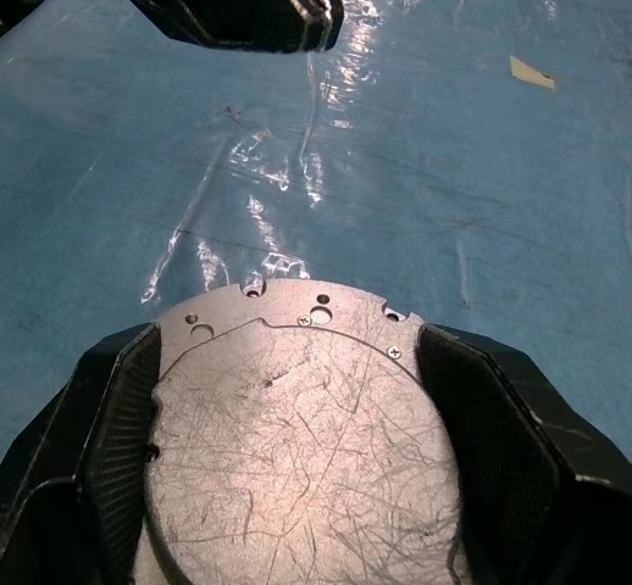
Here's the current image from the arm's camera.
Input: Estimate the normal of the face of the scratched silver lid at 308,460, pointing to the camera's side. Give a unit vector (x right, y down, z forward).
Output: (0.09, -0.68, -0.73)
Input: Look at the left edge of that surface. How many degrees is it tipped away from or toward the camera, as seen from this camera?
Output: toward by 6 degrees
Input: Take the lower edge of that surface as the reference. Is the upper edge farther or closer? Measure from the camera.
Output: farther
